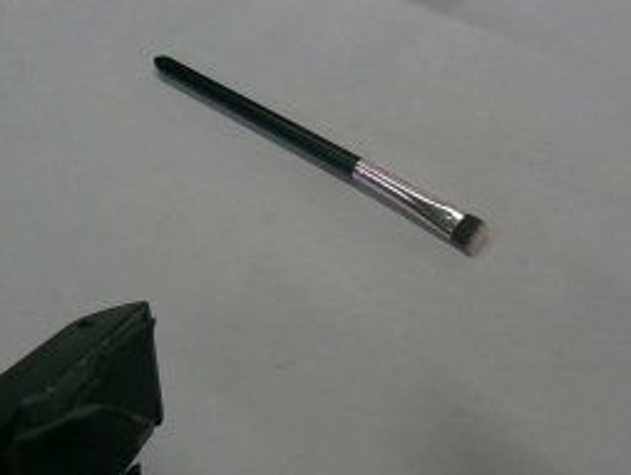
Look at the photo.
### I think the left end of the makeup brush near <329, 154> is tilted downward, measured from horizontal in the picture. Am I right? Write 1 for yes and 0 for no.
0

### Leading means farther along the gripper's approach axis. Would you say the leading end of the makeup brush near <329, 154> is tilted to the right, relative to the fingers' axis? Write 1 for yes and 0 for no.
0

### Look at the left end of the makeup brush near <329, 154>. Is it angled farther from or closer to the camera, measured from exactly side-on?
Farther.

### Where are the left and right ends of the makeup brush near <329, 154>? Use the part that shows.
<156, 57> and <483, 241>

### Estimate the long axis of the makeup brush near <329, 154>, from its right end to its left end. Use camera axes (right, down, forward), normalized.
(-0.77, -0.48, 0.41)

